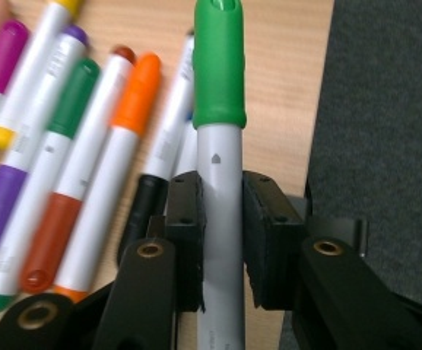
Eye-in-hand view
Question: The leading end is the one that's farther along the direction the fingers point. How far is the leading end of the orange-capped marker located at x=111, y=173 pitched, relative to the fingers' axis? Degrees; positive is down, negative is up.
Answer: -58

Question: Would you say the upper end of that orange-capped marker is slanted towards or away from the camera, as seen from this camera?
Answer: away

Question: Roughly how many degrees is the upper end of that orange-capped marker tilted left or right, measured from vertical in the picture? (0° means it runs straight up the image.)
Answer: right by 20 deg

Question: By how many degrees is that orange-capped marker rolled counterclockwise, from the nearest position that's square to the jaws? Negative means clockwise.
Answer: -18

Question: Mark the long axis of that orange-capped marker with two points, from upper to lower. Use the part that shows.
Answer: x=153, y=54 and x=66, y=299

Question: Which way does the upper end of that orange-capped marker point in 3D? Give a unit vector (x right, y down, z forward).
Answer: [0.26, -0.93, 0.24]

